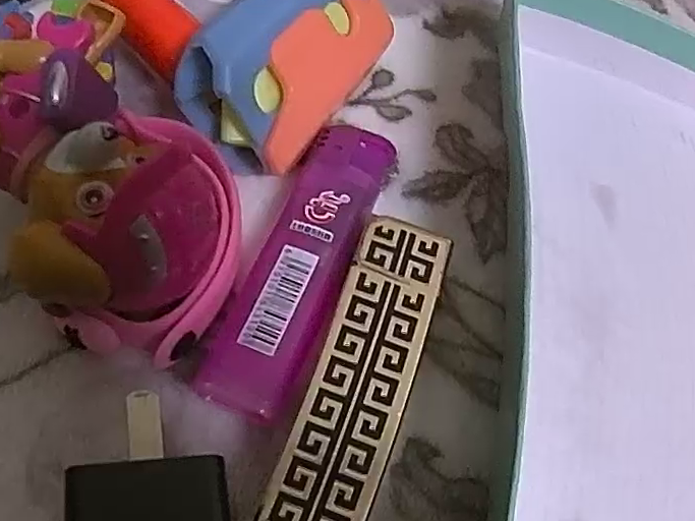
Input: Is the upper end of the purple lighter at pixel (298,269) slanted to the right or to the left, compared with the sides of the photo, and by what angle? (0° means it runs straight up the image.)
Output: To the right by 25 degrees.
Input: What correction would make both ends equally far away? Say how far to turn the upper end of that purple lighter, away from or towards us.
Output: Turn it towards us by 30 degrees.
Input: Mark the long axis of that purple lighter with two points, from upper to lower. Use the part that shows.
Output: (364,128) and (229,410)
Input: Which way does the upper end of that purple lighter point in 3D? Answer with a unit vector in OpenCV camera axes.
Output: (0.36, -0.79, 0.50)
